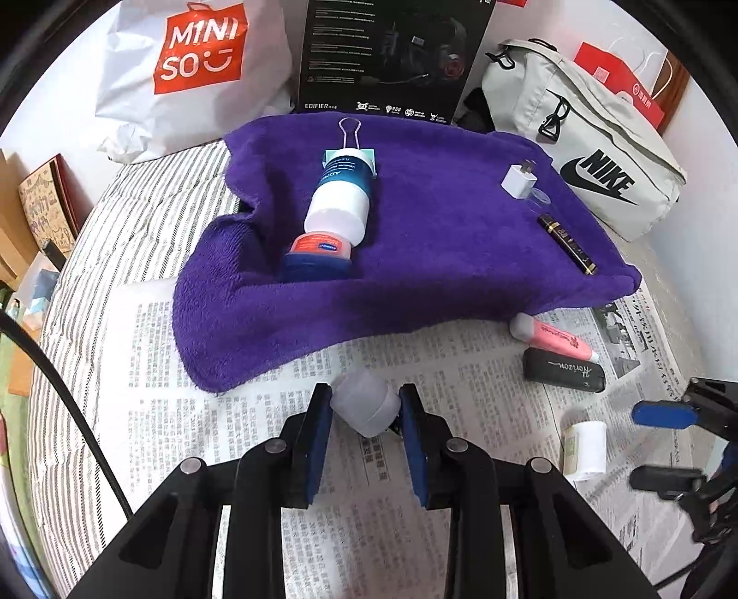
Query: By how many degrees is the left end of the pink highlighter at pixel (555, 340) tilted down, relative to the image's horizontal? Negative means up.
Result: -22
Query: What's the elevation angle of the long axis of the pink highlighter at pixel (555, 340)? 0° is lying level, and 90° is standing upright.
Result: 1°
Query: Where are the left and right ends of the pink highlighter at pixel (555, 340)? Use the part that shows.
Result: (509, 322) and (599, 358)
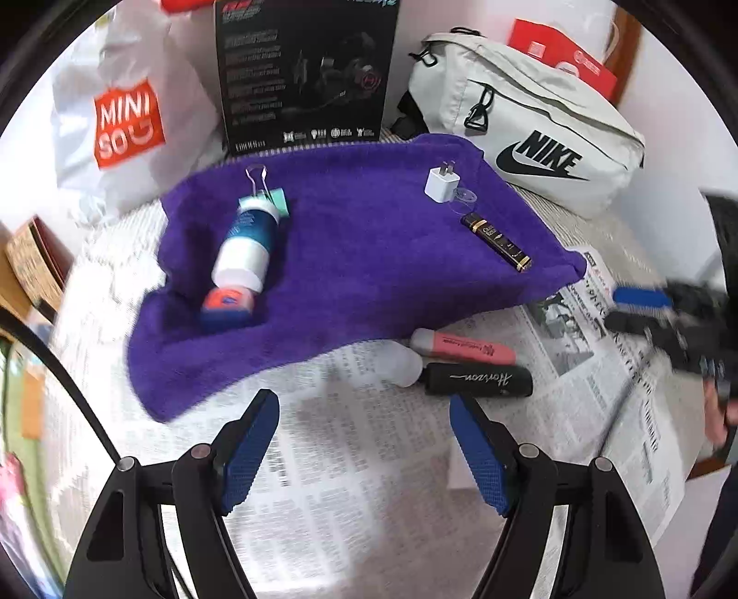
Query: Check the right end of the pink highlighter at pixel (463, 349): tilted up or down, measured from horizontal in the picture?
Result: down
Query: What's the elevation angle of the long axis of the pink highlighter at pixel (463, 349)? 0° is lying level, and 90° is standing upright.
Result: 1°
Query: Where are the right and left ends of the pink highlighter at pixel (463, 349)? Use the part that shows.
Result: (516, 357) and (410, 340)
